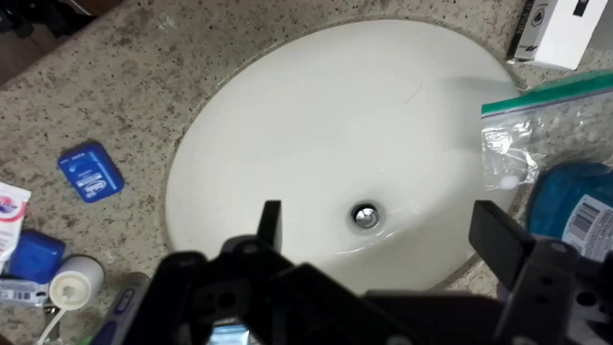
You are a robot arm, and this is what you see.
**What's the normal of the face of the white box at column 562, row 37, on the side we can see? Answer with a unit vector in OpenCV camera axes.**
(0.02, 0.38, -0.92)

